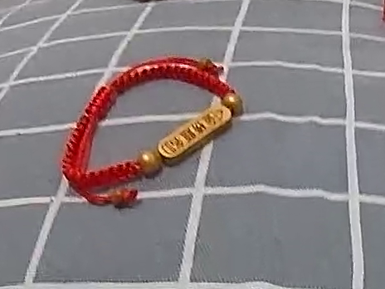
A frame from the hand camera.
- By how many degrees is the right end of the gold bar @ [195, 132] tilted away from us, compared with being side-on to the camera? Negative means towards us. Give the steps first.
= Ends: right [230, 110]; left [161, 156]
Axis, left to right (right, down, forward): x=0.75, y=-0.53, z=0.39
Result: 24
